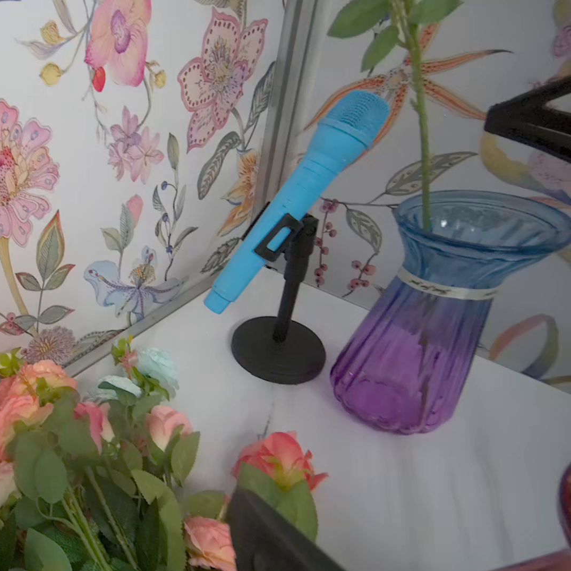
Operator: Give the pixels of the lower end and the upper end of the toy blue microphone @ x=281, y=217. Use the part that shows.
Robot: x=211, y=310 and x=373, y=94
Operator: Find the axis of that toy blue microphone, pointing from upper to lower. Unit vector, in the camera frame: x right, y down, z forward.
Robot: x=-0.59, y=0.79, z=0.14
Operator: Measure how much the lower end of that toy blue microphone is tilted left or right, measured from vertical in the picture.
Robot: left by 37 deg
